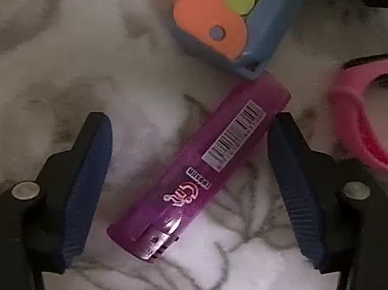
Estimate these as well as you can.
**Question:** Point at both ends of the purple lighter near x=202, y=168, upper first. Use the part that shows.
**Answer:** x=273, y=78 and x=126, y=253

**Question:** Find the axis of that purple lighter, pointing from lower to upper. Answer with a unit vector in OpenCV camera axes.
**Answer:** (0.63, -0.77, 0.09)

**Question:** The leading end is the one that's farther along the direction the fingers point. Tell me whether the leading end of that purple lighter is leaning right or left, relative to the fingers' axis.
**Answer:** Right

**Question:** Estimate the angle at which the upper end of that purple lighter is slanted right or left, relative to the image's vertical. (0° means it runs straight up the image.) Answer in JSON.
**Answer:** {"direction": "right", "degrees": 40}

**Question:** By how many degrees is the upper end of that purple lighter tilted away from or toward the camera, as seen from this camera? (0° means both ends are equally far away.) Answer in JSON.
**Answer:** {"direction": "away", "degrees": 4}

